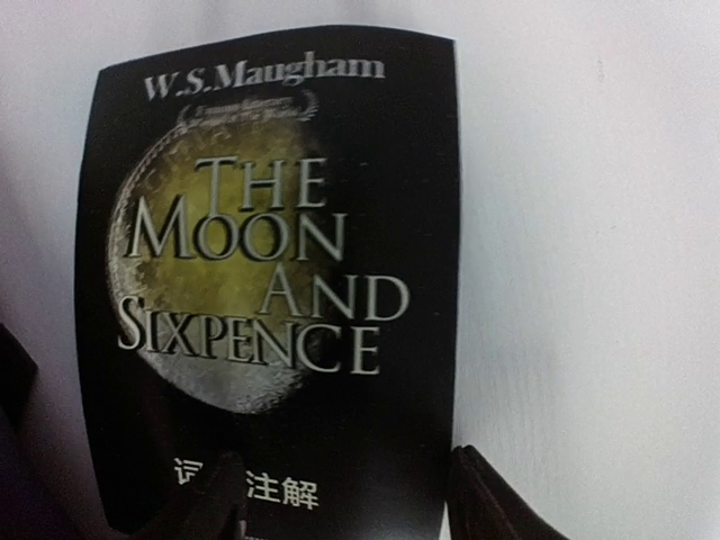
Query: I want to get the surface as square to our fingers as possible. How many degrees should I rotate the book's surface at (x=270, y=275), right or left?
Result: turn it 6° right
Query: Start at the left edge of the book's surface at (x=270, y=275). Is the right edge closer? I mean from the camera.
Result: yes
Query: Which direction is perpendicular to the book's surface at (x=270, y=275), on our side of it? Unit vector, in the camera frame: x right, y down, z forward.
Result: x=-0.08, y=0.01, z=-1.00
